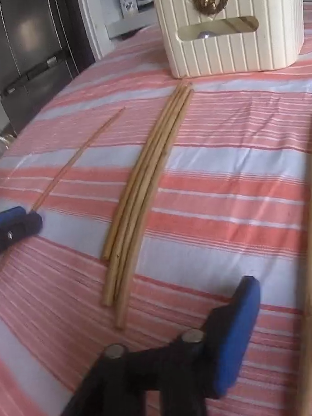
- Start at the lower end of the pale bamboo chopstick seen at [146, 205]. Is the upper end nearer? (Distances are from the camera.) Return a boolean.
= false
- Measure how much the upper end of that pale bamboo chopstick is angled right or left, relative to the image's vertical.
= 18° right
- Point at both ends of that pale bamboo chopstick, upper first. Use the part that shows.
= [194, 89] and [118, 328]
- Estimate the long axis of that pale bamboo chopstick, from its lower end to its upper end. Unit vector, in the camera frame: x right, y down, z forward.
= [0.25, -0.79, 0.56]
